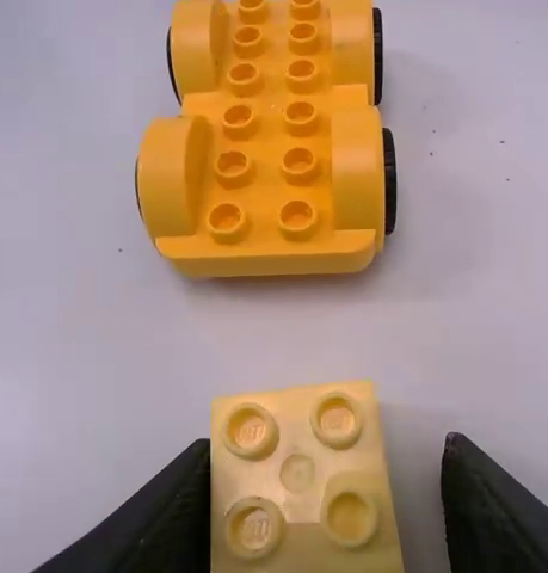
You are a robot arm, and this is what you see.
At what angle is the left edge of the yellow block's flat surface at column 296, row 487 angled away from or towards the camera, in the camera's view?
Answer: away by 4 deg
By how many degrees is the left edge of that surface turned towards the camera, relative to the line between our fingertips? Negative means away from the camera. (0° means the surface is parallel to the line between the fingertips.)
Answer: 0
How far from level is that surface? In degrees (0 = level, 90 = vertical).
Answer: 7 deg
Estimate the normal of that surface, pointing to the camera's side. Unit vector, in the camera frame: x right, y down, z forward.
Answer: [-0.12, -0.36, -0.92]
